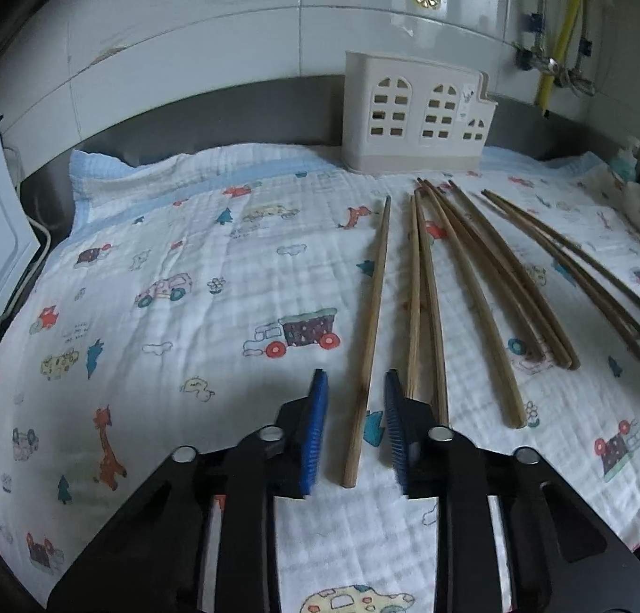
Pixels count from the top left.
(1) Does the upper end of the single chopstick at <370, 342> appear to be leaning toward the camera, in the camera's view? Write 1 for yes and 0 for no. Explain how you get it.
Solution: Ends: upper <388, 195>; lower <349, 488>
Axis, lower to upper (right, down, forward): (0.22, -0.76, 0.61)
Result: 0
